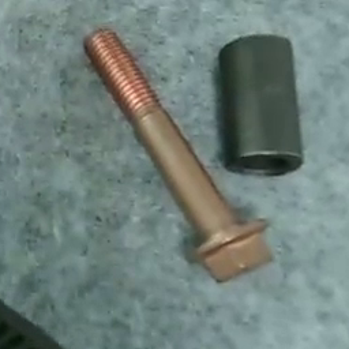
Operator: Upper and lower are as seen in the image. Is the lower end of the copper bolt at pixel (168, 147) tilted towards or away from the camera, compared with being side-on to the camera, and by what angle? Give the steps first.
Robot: Ends: lower (246, 272); upper (96, 31)
Axis, upper to lower (right, down, forward): x=0.48, y=0.84, z=-0.25
Result: Towards by 17 deg.
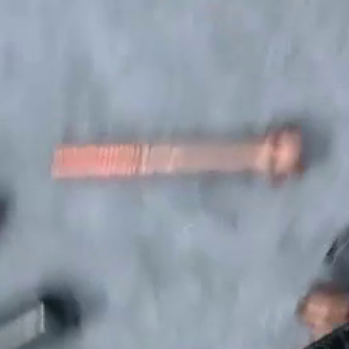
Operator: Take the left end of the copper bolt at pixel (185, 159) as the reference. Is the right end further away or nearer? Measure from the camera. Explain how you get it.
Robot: Ends: right (303, 154); left (51, 164)
Axis, left to right (right, down, forward): x=0.96, y=-0.06, z=-0.28
Result: Nearer.
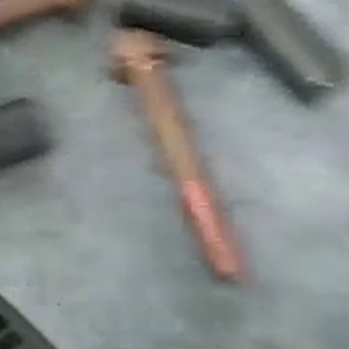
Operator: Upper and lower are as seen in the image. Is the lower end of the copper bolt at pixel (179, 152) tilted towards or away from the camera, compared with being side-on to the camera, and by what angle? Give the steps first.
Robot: Ends: lower (234, 281); upper (127, 29)
Axis, upper to lower (right, down, forward): x=0.35, y=0.90, z=-0.25
Result: Towards by 16 deg.
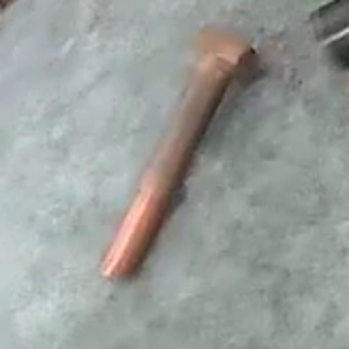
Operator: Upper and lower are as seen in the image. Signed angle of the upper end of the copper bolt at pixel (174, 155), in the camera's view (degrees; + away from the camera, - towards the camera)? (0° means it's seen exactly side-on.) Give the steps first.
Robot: Ends: upper (230, 35); lower (116, 280)
Axis, lower to upper (right, down, forward): x=0.39, y=-0.92, z=-0.09
Result: -4
